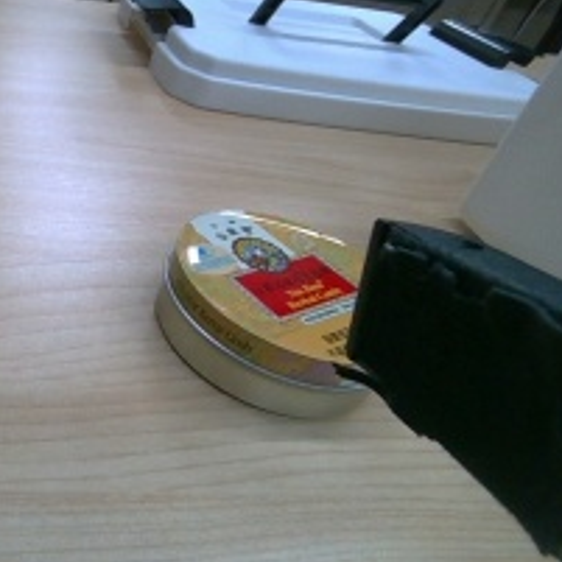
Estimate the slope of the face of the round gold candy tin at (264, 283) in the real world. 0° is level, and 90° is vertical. 1°
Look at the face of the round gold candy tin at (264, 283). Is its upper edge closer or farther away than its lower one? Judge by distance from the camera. farther away
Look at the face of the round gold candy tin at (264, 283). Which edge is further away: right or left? the right edge
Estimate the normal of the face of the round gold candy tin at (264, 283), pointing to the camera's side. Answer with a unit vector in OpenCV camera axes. x=0.38, y=-0.76, z=-0.53
